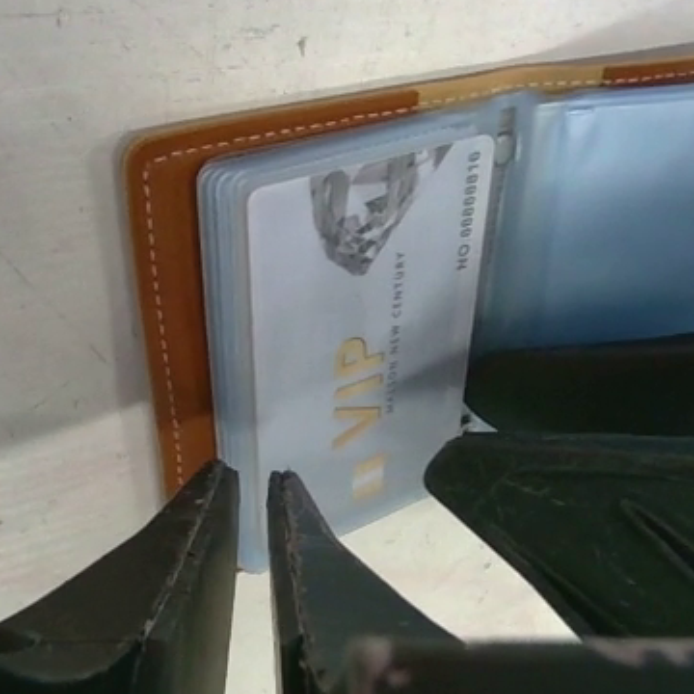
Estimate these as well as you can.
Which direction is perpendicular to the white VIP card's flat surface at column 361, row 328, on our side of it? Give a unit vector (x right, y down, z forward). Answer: x=0.56, y=0.44, z=-0.70
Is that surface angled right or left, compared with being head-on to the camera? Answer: right
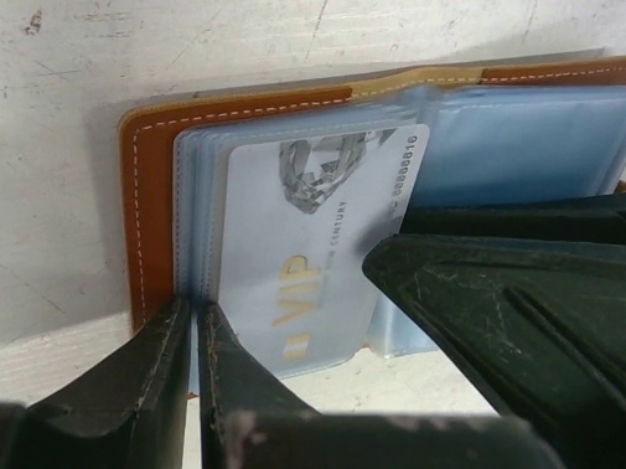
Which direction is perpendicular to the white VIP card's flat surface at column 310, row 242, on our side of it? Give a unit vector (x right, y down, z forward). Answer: x=0.41, y=0.55, z=-0.73
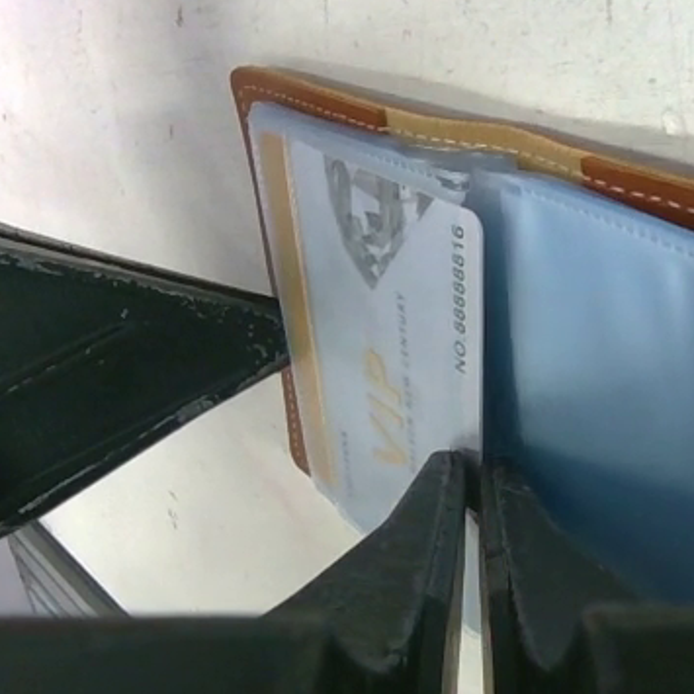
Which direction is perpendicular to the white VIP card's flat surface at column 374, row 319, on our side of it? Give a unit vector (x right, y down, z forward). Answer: x=-0.85, y=0.30, z=-0.44
